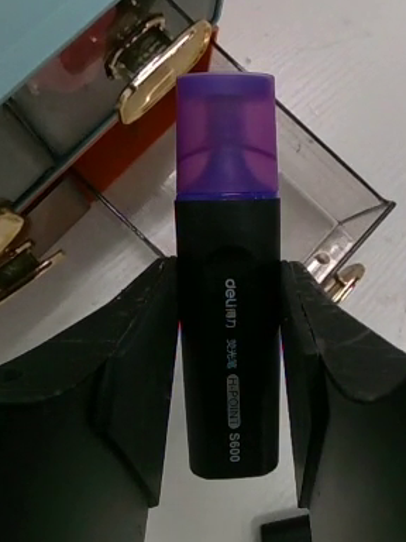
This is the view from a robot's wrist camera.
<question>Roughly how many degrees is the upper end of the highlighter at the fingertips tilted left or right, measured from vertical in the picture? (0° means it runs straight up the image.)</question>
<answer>0 degrees.</answer>
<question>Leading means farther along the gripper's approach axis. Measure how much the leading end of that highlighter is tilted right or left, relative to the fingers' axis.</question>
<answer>0 degrees.</answer>
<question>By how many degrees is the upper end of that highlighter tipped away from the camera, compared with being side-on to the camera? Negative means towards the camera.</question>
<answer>-4</answer>
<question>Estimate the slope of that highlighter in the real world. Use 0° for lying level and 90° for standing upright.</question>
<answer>7 degrees.</answer>
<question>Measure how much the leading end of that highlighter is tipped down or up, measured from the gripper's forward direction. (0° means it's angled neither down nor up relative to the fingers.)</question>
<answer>Up by 37 degrees.</answer>
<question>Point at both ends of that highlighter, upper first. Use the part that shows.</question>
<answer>column 228, row 73 and column 229, row 477</answer>
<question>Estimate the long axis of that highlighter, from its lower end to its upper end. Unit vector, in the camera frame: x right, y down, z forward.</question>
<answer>x=-0.01, y=-1.00, z=-0.06</answer>
